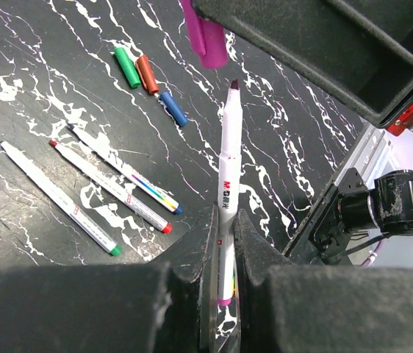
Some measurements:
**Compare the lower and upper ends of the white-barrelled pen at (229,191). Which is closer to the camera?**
upper

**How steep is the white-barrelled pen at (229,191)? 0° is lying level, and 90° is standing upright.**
35 degrees

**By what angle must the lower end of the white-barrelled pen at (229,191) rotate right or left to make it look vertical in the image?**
turn it 3 degrees right

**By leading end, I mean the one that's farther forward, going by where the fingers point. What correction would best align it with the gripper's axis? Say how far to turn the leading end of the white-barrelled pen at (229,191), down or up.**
turn it 66 degrees down

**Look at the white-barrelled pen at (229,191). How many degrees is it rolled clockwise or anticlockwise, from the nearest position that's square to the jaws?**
3 degrees clockwise

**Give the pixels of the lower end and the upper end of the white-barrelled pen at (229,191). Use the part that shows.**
(223,305) and (234,80)

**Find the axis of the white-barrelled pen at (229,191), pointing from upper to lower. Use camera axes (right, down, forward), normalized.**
x=-0.01, y=0.90, z=0.44

